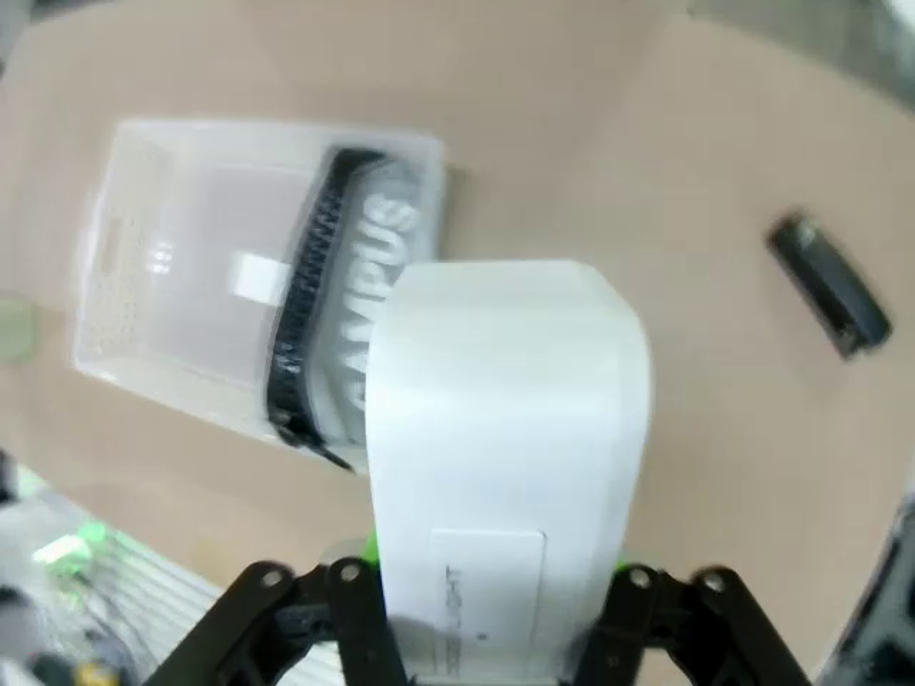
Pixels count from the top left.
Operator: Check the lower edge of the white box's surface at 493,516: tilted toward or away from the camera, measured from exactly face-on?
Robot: away from the camera
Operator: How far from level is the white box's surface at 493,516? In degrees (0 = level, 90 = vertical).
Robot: 16 degrees
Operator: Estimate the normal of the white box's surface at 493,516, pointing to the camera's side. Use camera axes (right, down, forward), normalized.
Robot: x=-0.03, y=0.26, z=-0.96
